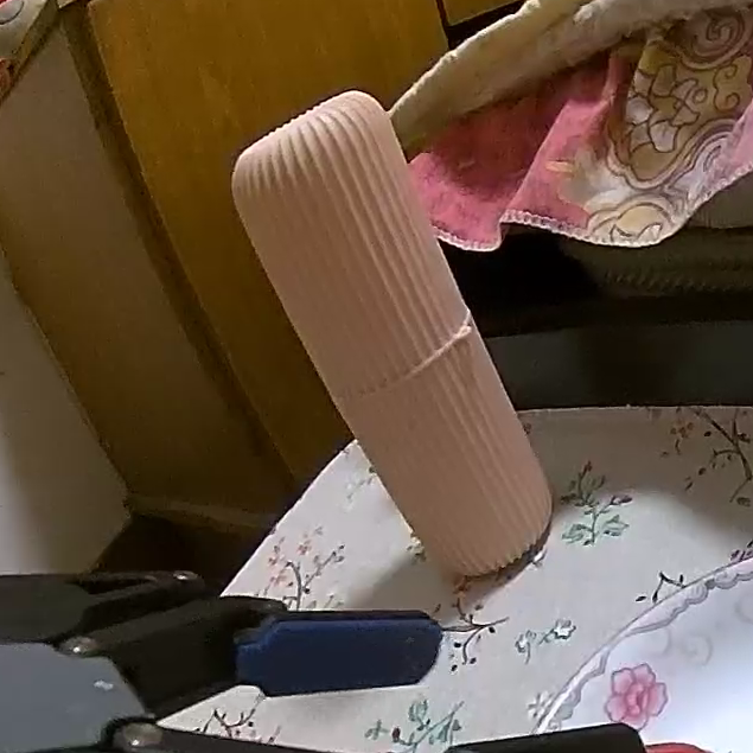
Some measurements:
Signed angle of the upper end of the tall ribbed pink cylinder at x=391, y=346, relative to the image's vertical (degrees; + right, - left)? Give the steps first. Ends: upper x=289, y=121; lower x=513, y=566
Result: -27
